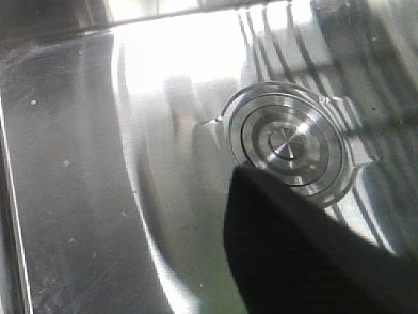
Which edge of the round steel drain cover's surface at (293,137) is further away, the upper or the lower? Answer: the upper edge
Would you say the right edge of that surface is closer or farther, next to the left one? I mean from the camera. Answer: farther
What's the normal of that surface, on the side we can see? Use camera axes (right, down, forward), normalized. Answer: [0.26, -0.32, -0.91]
